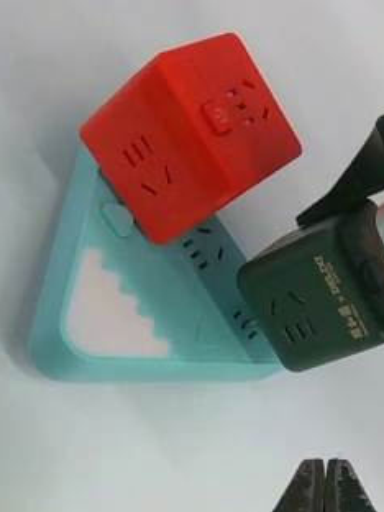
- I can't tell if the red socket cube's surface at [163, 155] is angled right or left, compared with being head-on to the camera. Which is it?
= left
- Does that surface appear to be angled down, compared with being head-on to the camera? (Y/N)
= Y
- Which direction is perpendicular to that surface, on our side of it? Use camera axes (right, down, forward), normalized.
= [-0.53, 0.41, -0.74]
